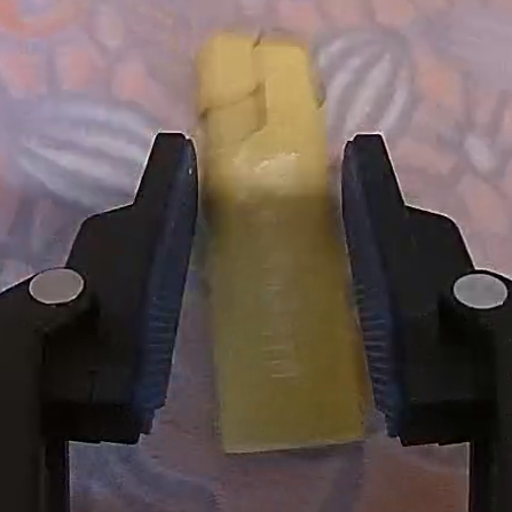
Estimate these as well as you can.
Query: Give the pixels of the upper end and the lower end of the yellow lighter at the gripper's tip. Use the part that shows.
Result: <248, 28> and <302, 450>
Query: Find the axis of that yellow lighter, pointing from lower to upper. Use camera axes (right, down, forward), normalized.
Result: [-0.11, -0.97, 0.20]
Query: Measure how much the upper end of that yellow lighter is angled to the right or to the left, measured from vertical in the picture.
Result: left by 7°
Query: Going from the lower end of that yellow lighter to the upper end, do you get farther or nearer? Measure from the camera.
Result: farther
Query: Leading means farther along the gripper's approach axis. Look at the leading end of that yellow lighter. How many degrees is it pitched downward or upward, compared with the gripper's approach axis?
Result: up by 40°
